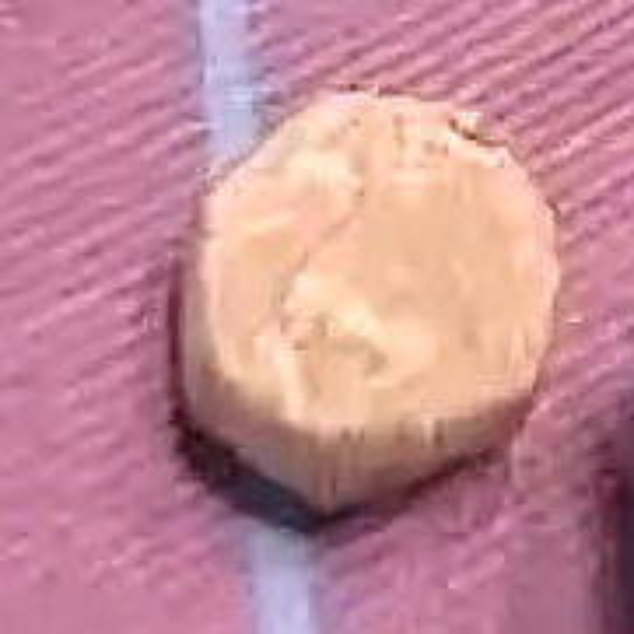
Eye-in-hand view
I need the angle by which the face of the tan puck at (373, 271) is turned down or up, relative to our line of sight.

29° up

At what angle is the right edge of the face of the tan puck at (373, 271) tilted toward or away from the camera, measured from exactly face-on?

0°

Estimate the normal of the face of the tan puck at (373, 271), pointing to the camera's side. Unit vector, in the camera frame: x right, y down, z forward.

[-0.02, -0.46, -0.89]

